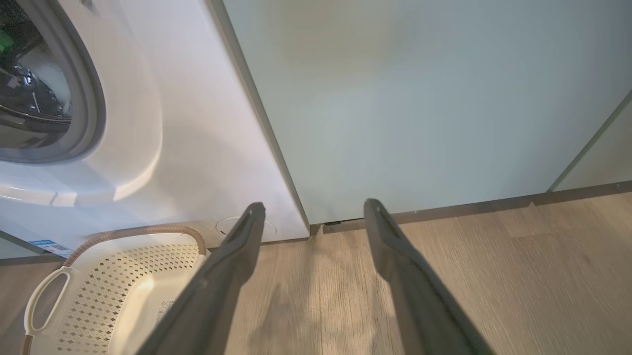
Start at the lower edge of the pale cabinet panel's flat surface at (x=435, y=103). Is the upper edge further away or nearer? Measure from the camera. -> Nearer.
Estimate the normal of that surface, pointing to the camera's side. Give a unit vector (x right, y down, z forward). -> [0.06, 0.77, -0.63]
